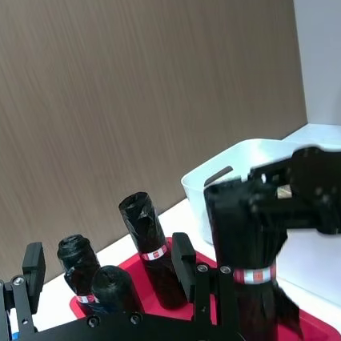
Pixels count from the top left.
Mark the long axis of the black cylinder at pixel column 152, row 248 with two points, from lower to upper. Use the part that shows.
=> column 172, row 309 and column 135, row 193
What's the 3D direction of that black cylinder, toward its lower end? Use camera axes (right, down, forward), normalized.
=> x=0.26, y=0.92, z=0.30
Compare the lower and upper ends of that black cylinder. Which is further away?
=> Lower
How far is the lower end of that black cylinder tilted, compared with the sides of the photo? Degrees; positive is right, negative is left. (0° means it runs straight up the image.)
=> 18
